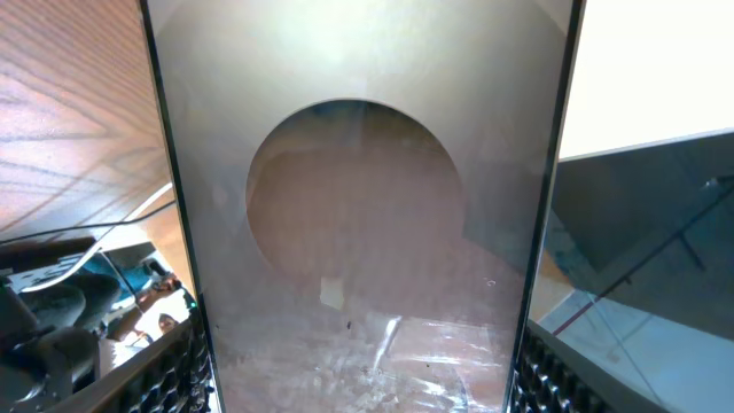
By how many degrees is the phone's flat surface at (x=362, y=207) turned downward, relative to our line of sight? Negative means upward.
18

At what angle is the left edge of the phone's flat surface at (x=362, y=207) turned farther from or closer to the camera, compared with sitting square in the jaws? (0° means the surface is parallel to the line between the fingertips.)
Farther by 2 degrees.

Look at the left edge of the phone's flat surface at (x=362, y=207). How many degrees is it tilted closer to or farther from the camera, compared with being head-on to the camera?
Farther by 3 degrees.

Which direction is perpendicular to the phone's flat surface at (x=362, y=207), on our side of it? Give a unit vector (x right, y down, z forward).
[-0.04, 0.31, -0.95]

